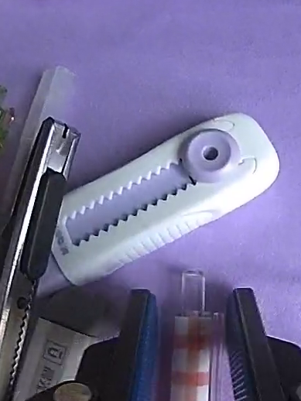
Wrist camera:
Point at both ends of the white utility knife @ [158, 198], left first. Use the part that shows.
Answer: [48, 259] and [268, 137]
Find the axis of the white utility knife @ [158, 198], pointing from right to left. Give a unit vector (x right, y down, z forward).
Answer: [-0.87, 0.48, 0.12]
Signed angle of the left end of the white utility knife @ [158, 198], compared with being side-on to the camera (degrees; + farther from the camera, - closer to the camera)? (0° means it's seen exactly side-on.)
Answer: 7
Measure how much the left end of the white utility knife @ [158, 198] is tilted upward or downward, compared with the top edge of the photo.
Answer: down by 29 degrees
